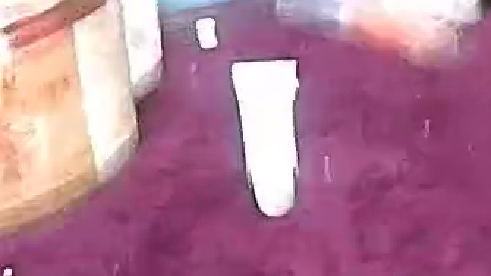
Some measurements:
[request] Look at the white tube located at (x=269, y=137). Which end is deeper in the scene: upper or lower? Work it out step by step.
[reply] Ends: lower (x=273, y=219); upper (x=268, y=56)
Axis, upper to lower (right, down, forward): (0.03, 0.48, -0.88)
Result: the upper end
